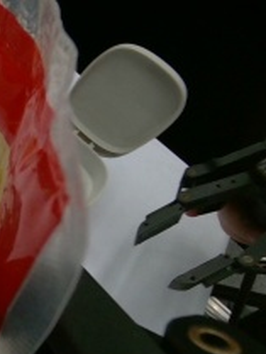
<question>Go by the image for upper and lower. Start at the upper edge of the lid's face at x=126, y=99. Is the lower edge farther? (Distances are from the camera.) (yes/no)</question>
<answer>yes</answer>
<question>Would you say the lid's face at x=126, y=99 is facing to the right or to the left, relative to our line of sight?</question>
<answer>left</answer>
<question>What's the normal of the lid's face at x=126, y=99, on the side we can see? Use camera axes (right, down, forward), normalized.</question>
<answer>x=-0.31, y=0.45, z=-0.84</answer>
